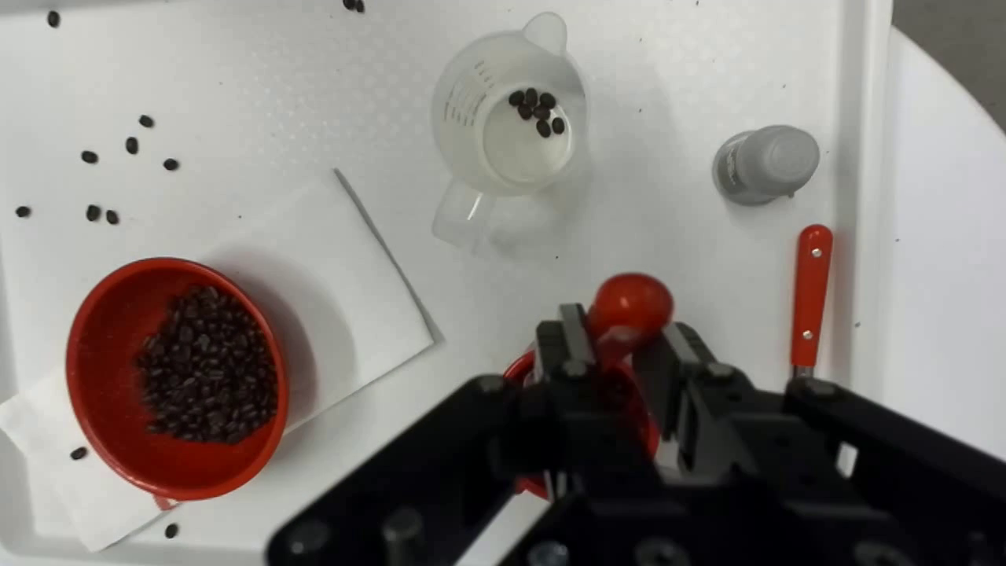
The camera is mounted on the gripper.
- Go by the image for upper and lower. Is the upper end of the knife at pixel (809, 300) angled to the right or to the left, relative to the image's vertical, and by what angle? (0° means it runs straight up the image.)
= 5° right
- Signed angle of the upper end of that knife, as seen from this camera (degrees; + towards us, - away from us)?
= 7
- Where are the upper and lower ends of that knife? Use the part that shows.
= (816, 224) and (801, 377)
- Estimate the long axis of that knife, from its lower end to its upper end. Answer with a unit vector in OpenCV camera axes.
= [0.03, -0.99, -0.12]
